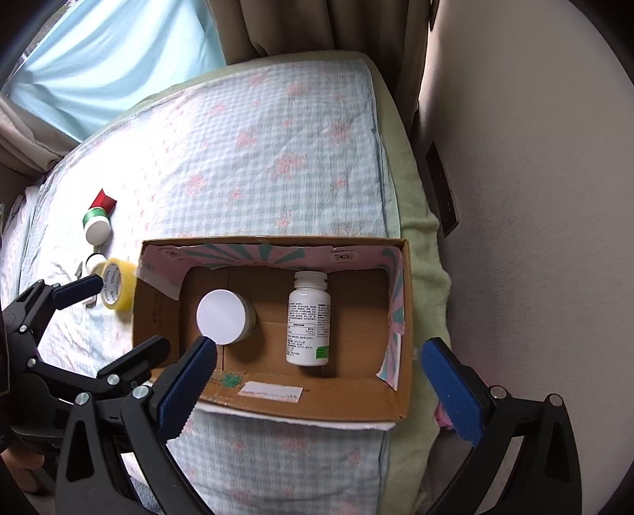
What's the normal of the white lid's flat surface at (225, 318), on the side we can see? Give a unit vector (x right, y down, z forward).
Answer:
(-0.07, -0.26, -0.96)
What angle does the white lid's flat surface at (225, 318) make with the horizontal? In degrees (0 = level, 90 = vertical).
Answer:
3 degrees.
